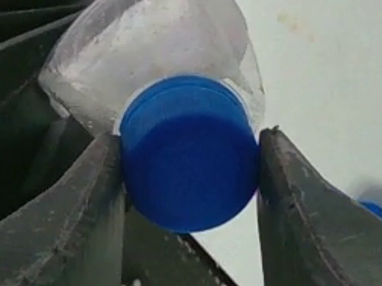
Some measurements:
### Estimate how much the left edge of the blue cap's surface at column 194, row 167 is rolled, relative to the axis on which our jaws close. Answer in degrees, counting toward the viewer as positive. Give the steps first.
Normal (right, down, forward): [0.10, 0.36, -0.93]
Line between the fingertips: [1.00, -0.01, -0.02]
Result: 6

